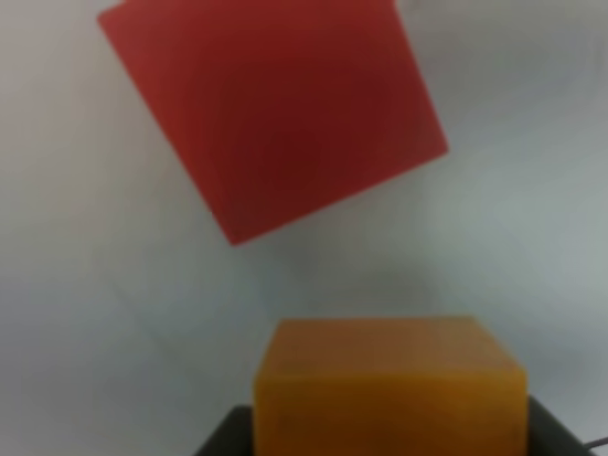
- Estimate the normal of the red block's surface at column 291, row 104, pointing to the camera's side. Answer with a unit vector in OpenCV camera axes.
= [0.05, 0.41, -0.91]
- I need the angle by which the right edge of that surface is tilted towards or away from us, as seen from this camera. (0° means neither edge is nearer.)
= 2 degrees away
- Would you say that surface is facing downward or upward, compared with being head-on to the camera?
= down
